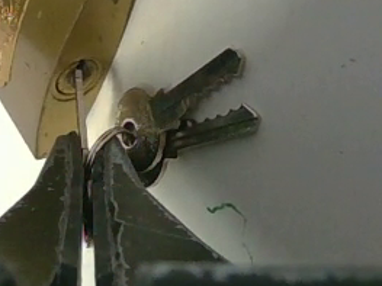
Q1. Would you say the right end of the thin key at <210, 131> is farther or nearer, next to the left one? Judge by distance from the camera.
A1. nearer

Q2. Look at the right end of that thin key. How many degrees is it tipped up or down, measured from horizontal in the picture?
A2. up by 14°

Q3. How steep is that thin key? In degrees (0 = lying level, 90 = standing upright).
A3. 2°

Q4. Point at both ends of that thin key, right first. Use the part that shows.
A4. <260, 118> and <161, 143>

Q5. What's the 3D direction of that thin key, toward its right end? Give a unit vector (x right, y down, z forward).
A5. (0.67, -0.17, -0.73)

